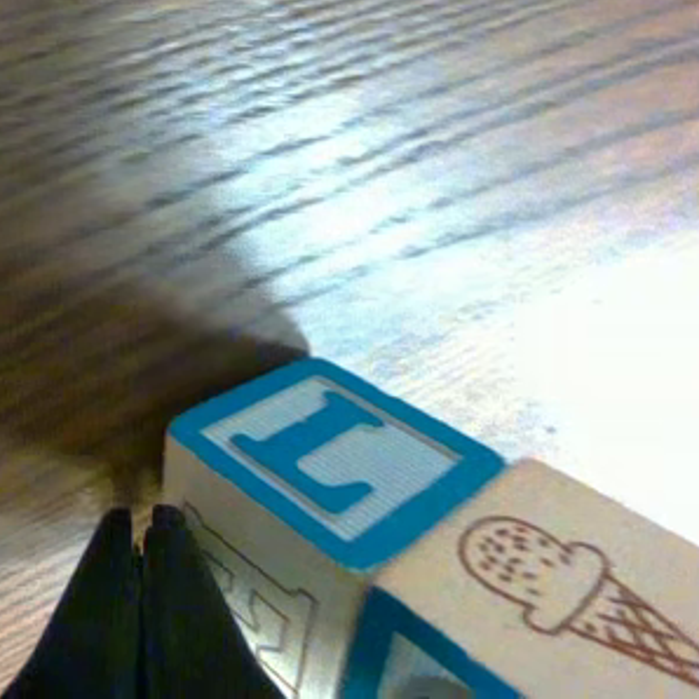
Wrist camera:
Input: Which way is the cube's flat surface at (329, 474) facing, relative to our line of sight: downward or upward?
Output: Up.
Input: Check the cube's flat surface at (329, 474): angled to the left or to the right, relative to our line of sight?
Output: Right.
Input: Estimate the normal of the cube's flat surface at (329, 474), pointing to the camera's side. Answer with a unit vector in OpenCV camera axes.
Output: (0.18, -0.81, -0.56)
